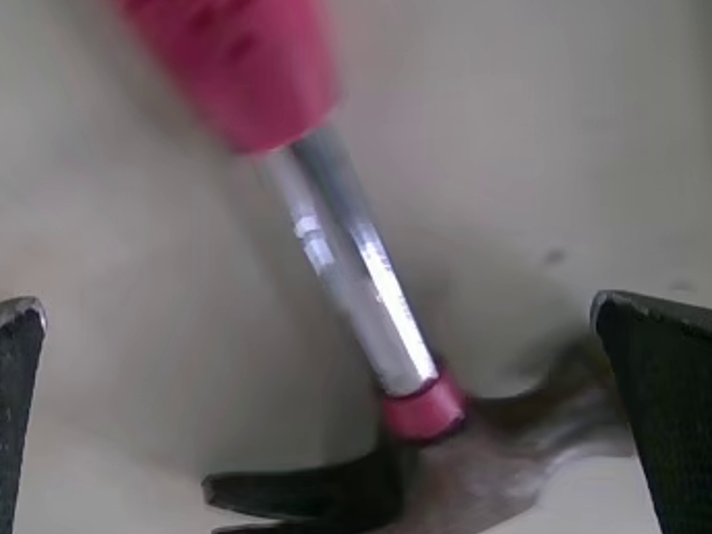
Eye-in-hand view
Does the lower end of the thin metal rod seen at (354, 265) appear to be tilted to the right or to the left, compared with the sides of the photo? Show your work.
Ends: lower (415, 392); upper (295, 141)
Result: right

